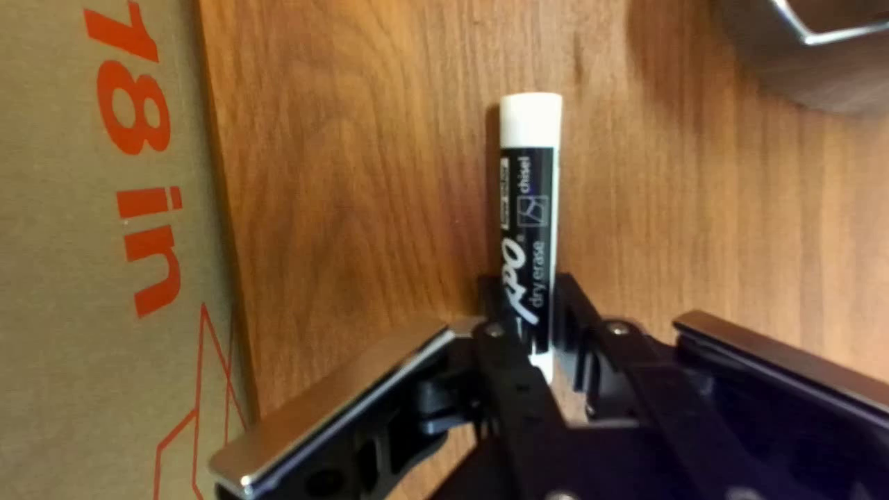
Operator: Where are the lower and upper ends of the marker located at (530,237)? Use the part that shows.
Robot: (532,380) and (528,92)
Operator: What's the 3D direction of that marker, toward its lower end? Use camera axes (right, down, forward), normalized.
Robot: x=0.05, y=0.97, z=0.23
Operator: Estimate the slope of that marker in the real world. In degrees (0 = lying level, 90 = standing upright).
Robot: 4 deg
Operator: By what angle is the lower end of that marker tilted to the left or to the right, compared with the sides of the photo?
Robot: To the right by 1 deg
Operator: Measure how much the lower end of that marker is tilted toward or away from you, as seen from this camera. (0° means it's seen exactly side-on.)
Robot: Away from me by 13 deg
